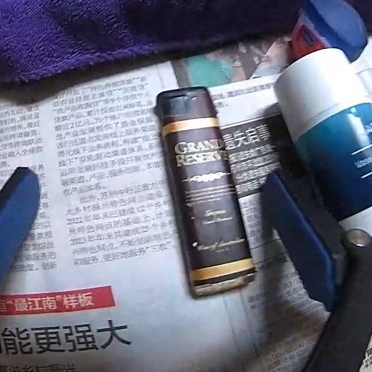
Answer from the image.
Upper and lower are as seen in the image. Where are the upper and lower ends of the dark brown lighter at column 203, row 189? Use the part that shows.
column 182, row 87 and column 222, row 291
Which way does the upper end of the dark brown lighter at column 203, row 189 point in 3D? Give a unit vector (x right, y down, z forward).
x=-0.17, y=-0.96, z=0.23
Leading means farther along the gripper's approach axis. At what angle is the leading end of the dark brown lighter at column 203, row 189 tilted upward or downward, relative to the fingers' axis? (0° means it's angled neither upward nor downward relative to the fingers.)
Up by 42 degrees
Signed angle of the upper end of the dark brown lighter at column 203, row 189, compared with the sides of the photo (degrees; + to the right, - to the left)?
-11
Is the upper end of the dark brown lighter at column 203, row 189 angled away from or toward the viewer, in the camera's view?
Away
